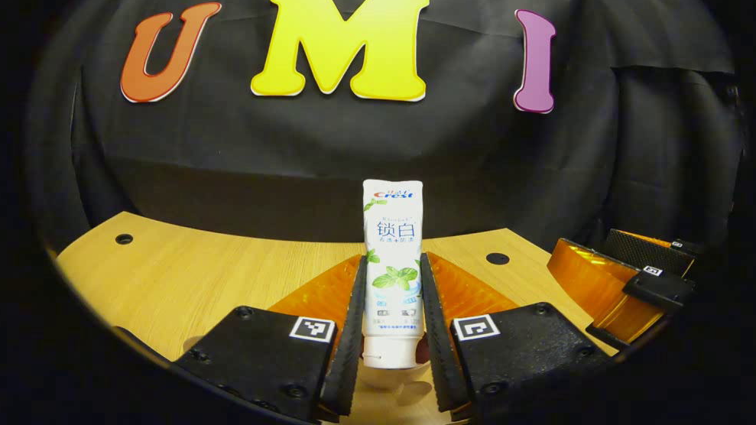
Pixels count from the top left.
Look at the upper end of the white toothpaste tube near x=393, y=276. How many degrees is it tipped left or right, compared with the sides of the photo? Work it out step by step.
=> Ends: upper x=394, y=180; lower x=393, y=368
Result: 0°.
